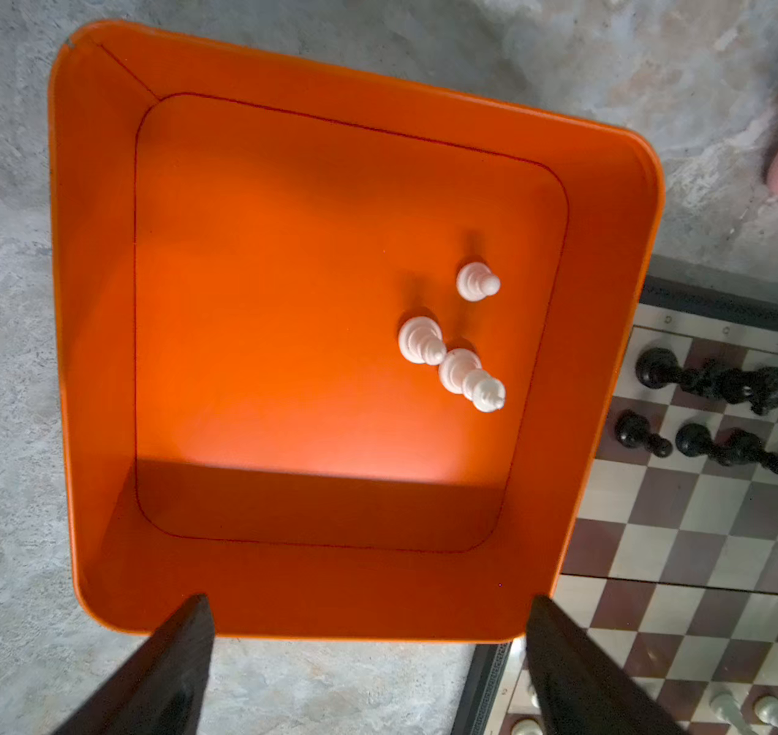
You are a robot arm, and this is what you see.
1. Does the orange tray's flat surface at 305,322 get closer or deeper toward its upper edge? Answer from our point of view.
closer
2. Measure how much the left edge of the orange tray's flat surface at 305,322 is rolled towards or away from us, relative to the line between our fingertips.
towards by 5 degrees
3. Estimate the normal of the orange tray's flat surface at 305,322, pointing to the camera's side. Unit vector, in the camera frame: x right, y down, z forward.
(0.15, 0.25, -0.96)
